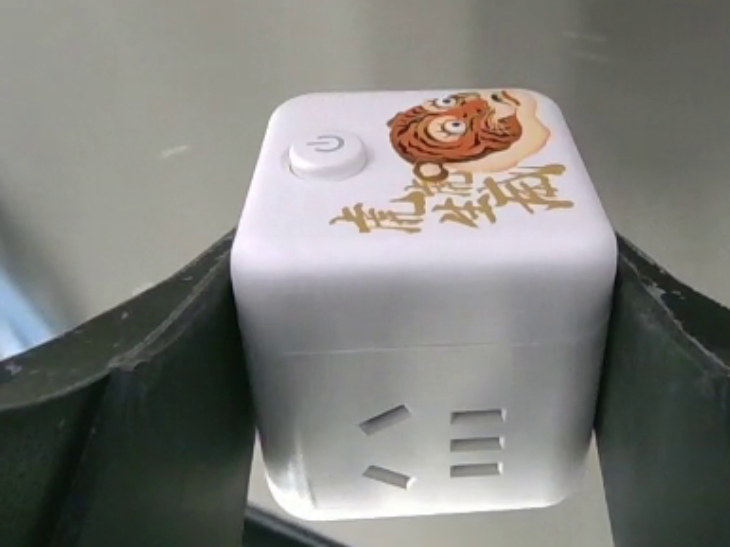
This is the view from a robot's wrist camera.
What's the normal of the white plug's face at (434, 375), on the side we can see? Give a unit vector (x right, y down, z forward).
x=-0.02, y=0.59, z=-0.80
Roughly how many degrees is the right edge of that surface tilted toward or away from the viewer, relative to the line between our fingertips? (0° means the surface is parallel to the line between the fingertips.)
Away by 4°
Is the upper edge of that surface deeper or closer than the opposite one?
Closer
